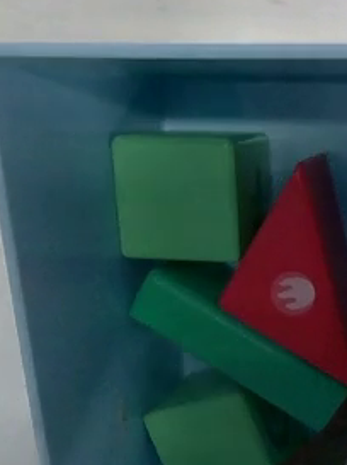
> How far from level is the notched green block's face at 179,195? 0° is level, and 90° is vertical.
35 degrees
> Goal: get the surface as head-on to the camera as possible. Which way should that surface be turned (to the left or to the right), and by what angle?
turn it to the right by 19 degrees
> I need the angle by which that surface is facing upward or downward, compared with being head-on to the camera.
downward by 2 degrees
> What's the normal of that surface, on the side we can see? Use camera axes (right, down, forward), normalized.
(-0.33, 0.08, -0.94)
